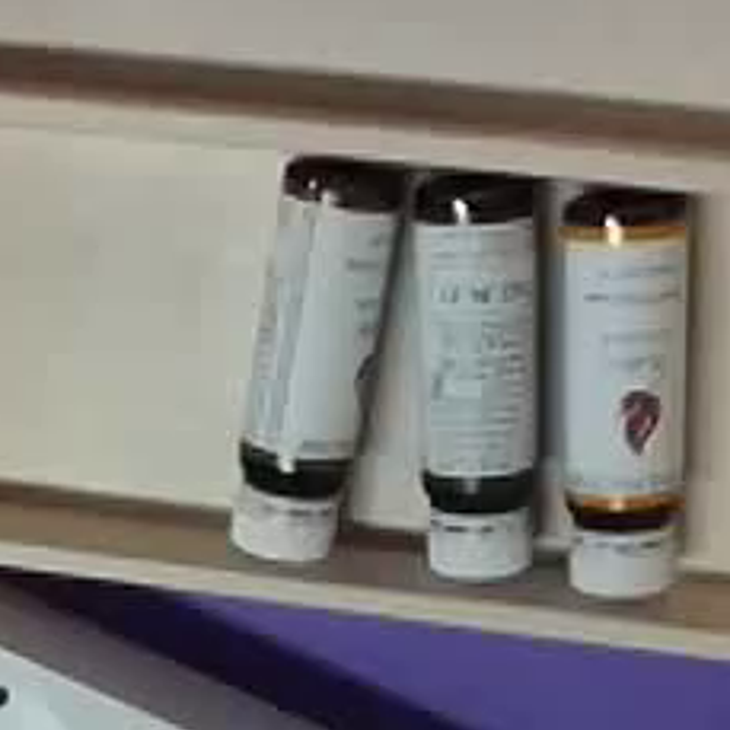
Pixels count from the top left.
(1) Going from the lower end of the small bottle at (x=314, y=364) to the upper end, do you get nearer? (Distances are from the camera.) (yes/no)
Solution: yes
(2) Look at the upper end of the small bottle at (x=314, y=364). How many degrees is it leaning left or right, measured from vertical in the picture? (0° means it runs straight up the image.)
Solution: right by 10 degrees
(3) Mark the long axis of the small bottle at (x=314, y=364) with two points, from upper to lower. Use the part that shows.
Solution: (x=349, y=161) and (x=280, y=560)
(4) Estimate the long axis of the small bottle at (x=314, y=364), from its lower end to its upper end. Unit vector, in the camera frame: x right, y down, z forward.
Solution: x=0.17, y=-0.96, z=-0.22
